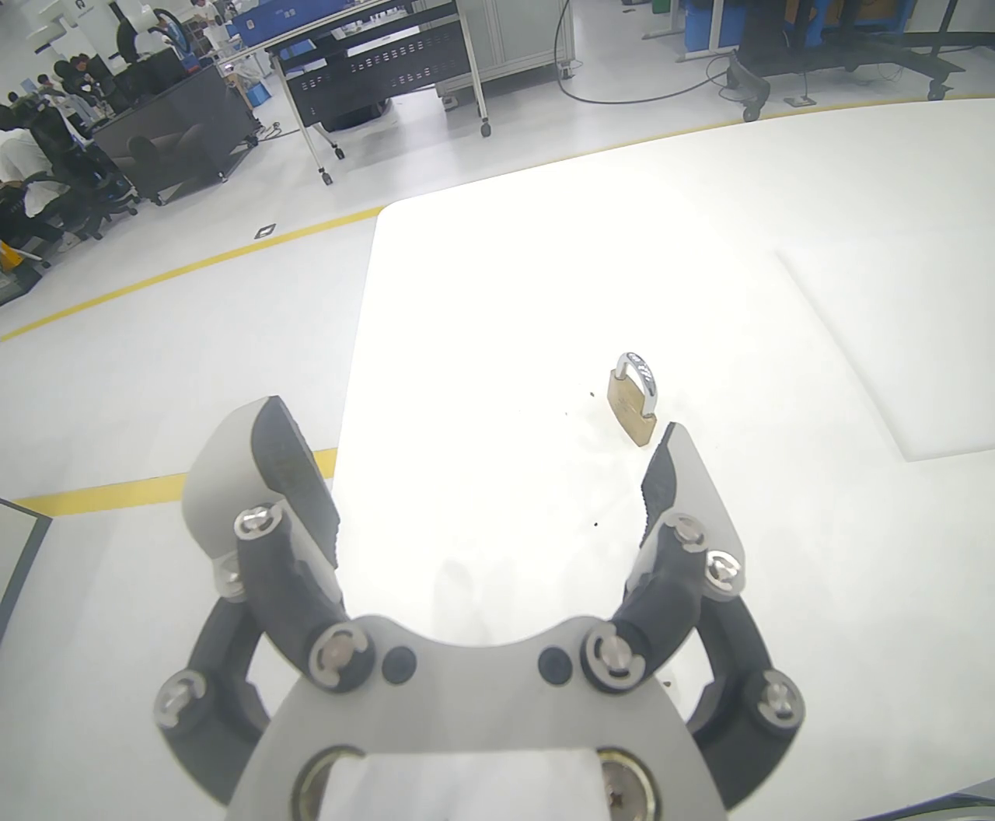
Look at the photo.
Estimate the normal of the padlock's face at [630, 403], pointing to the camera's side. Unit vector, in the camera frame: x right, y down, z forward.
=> (-0.94, 0.32, -0.12)
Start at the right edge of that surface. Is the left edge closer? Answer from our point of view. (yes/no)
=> No
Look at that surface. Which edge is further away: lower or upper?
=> Lower
